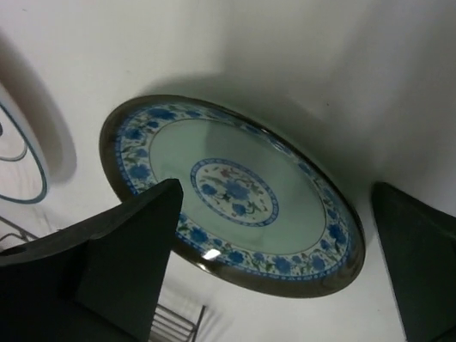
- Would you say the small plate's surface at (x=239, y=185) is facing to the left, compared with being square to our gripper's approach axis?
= Yes.
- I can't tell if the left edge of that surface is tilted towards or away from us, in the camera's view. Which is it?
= Away.
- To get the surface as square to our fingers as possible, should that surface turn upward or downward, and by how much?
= Turn it 8 degrees down.
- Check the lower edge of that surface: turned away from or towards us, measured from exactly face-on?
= Away.
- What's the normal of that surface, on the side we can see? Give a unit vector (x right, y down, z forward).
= [-0.44, 0.68, -0.59]
